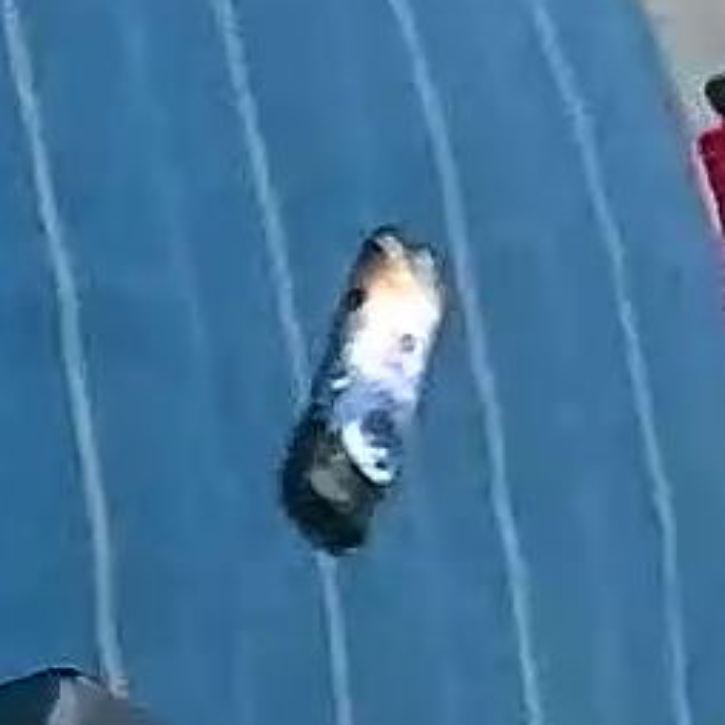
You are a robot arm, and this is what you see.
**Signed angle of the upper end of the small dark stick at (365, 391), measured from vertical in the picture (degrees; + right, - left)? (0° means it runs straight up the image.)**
18

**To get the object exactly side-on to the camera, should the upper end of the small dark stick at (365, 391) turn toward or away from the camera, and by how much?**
turn it 35 degrees toward the camera

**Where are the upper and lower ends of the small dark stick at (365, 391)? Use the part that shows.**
(411, 236) and (313, 544)

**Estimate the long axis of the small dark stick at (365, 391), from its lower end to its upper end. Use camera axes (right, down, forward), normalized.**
[0.29, -0.76, 0.58]

